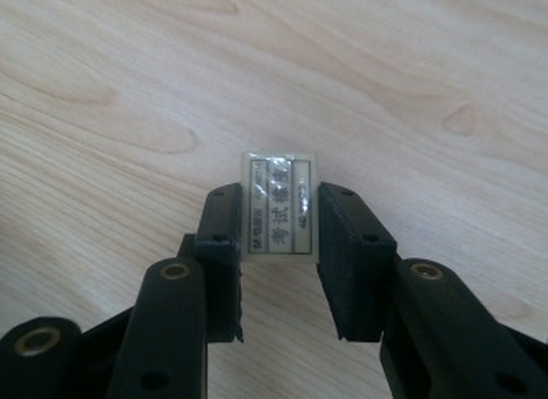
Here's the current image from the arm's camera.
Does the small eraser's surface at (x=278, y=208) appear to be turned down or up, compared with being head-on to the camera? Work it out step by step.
Normal (right, down, forward): x=0.10, y=-0.24, z=-0.97
Result: up
